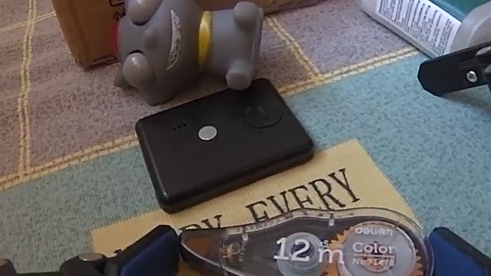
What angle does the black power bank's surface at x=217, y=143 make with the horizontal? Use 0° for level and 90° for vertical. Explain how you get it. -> Normal (right, down, forward): [-0.07, -0.65, -0.75]
Up: [-0.08, -0.68, -0.72]
Result: 2 deg
